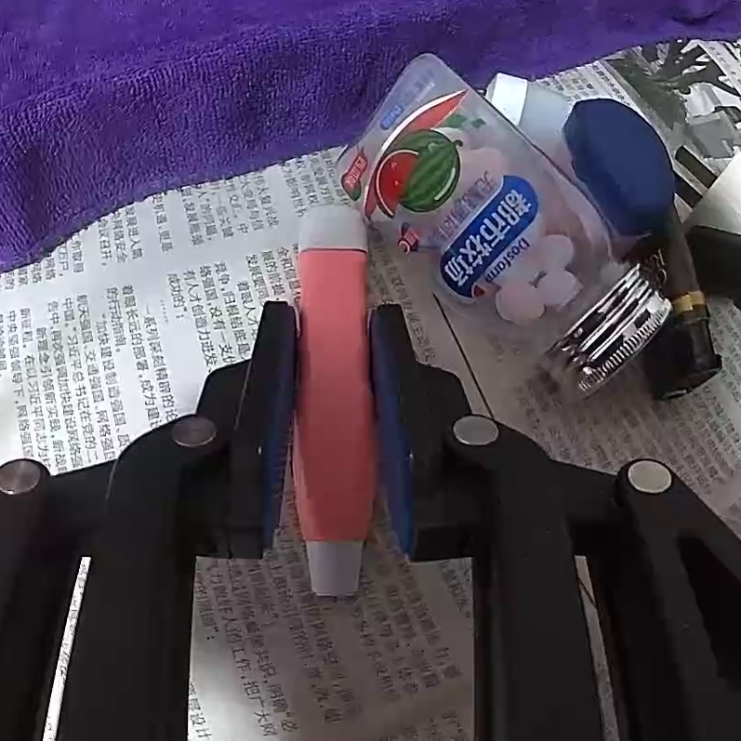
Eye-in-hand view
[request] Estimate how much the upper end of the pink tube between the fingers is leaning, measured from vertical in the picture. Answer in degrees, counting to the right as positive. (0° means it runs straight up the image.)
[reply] 0
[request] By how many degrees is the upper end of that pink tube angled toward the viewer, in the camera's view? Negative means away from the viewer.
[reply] -12
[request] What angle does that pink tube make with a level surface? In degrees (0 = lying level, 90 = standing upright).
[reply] 4 degrees.
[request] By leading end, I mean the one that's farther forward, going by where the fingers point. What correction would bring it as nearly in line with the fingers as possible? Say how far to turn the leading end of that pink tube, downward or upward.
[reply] Turn it downward by 41 degrees.
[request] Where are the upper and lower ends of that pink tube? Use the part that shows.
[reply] column 333, row 200 and column 334, row 596
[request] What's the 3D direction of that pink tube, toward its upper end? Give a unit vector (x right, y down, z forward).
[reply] [-0.03, -0.97, 0.24]
